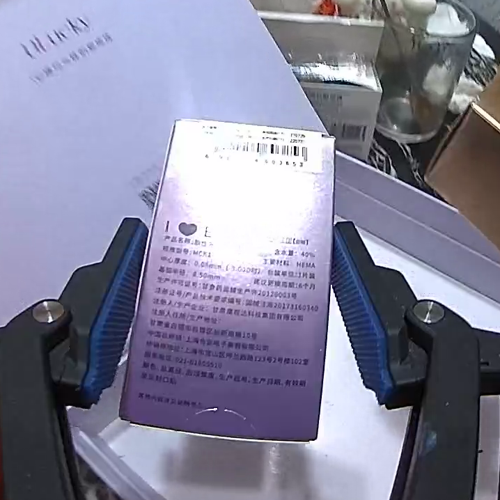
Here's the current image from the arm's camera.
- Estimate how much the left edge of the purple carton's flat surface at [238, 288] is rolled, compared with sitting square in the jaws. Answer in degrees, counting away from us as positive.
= -1
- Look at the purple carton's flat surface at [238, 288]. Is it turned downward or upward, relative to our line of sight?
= Up
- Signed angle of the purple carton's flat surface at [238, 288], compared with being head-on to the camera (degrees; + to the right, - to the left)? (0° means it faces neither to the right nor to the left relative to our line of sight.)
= 3
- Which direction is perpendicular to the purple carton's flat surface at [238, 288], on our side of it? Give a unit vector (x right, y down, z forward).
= [0.07, -0.23, -0.97]
